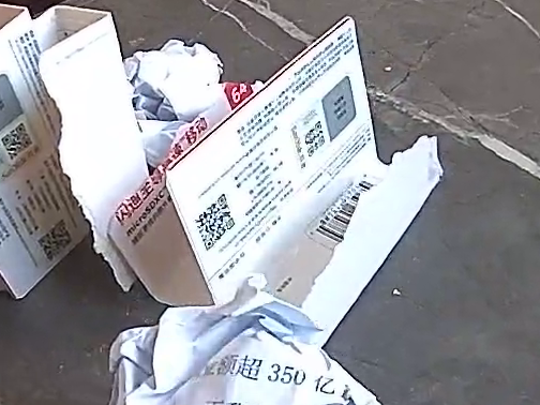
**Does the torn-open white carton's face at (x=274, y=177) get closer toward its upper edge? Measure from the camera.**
yes

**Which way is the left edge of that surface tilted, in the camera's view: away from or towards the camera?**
towards

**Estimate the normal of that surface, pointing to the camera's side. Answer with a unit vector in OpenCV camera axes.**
x=0.75, y=0.22, z=-0.63

